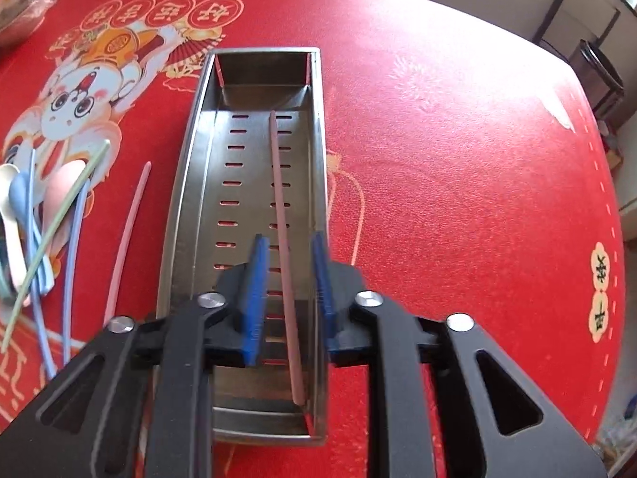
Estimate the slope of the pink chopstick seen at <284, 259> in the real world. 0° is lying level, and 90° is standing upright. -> 0°
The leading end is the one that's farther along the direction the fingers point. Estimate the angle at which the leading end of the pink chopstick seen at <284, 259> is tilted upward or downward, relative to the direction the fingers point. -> 48° up
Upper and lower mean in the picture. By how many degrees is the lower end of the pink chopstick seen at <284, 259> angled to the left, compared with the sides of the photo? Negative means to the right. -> -5
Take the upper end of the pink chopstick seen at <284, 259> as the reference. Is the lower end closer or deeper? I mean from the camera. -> closer
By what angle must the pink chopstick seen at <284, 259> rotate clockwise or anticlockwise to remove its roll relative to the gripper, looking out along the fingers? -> turn it 7° clockwise
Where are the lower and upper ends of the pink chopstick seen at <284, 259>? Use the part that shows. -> <299, 405> and <271, 111>
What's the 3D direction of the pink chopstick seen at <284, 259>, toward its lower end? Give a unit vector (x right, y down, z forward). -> (0.13, 0.96, -0.23)
